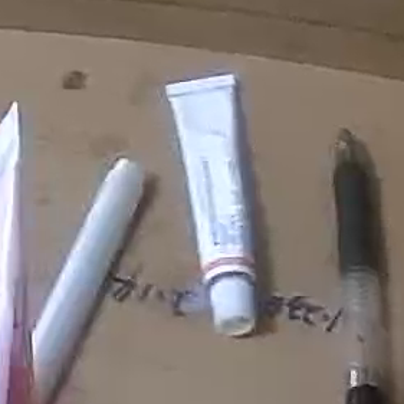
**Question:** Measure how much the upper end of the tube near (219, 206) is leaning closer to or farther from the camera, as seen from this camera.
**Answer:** Farther by 42°.

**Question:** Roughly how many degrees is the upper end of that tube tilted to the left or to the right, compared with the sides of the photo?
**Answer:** Left by 9°.

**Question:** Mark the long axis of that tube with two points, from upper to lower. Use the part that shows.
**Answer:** (196, 78) and (238, 336)

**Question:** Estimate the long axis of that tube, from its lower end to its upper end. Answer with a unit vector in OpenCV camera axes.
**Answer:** x=-0.11, y=-0.74, z=0.66

